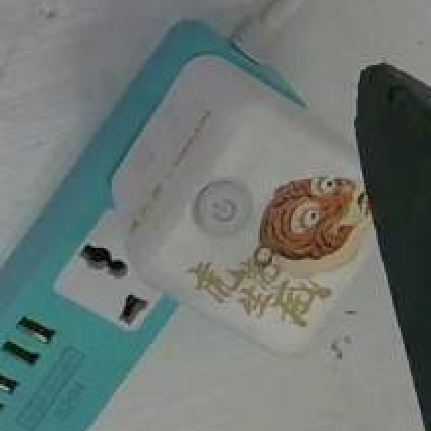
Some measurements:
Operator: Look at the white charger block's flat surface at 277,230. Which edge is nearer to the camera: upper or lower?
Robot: The upper edge.
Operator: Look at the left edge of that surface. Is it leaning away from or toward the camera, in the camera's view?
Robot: Toward the camera.
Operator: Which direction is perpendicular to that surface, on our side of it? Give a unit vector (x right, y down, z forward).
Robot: [0.20, 0.37, -0.91]
